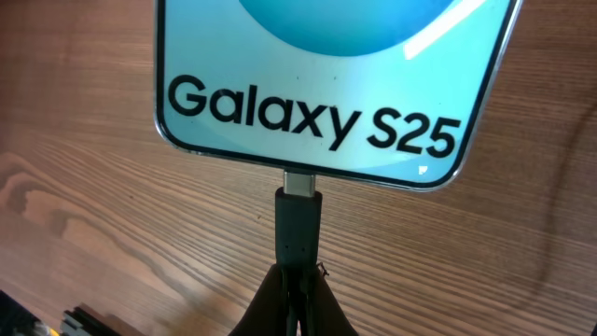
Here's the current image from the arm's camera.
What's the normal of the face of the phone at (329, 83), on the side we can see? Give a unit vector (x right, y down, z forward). x=-0.08, y=0.28, z=-0.96
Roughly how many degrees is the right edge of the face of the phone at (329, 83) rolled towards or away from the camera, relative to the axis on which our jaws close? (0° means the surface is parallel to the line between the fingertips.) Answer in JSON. {"direction": "towards", "degrees": 5}
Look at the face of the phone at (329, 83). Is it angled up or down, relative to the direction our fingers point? Up.
